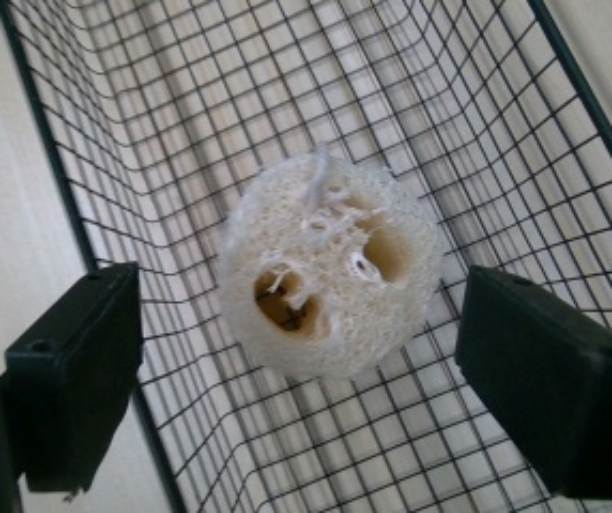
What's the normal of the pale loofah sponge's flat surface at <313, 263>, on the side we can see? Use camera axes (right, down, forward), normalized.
x=0.09, y=0.13, z=-0.99
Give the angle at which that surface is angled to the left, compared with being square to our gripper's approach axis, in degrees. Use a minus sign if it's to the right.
2
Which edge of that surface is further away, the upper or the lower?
the lower edge
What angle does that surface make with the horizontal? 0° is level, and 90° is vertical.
15 degrees
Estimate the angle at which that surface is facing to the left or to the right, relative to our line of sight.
to the right by 6 degrees
